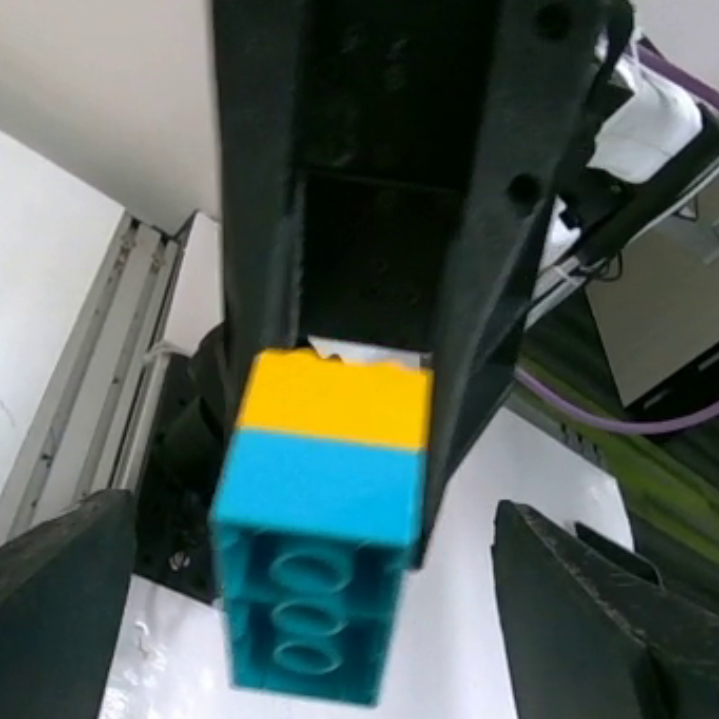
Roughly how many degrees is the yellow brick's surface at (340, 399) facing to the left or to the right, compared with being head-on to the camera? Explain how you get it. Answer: Normal (right, down, forward): x=0.08, y=-0.72, z=-0.69
Result: 5° right
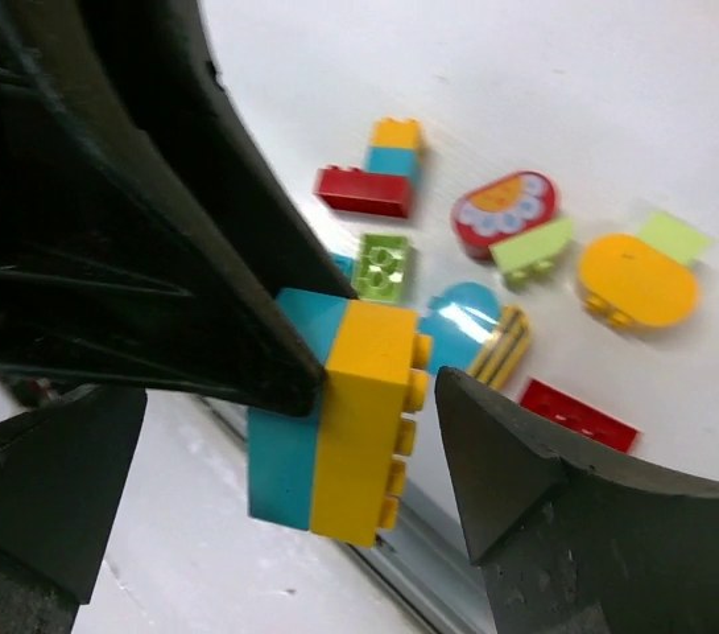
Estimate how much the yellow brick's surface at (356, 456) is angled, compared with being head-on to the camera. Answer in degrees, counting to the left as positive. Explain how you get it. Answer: Normal (right, down, forward): x=-0.14, y=0.43, z=-0.89
Result: 12
